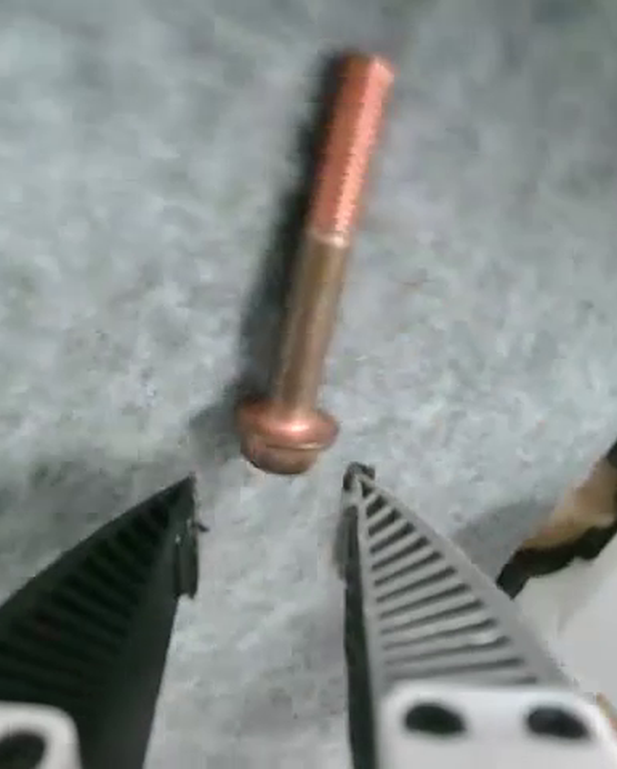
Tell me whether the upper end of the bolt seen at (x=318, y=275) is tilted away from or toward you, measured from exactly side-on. toward
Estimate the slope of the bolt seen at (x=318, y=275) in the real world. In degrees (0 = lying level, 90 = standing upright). 6°
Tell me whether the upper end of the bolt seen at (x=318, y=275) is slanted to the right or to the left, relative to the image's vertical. right
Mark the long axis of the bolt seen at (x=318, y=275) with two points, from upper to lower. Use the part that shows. (x=364, y=53) and (x=277, y=473)
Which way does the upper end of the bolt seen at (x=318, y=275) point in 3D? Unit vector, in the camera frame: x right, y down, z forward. [0.19, -0.90, -0.40]
